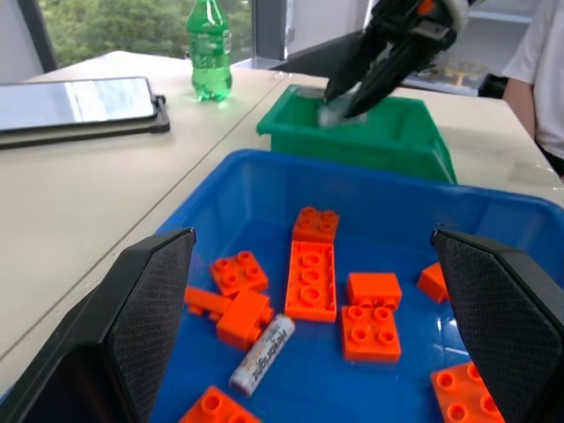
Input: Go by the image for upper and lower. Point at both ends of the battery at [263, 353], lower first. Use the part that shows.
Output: [236, 392] and [288, 317]
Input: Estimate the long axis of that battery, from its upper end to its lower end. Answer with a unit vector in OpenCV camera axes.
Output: [-0.51, 0.51, -0.70]
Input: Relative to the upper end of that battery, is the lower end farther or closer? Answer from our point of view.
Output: Closer.
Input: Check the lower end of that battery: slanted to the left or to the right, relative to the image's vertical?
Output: Left.
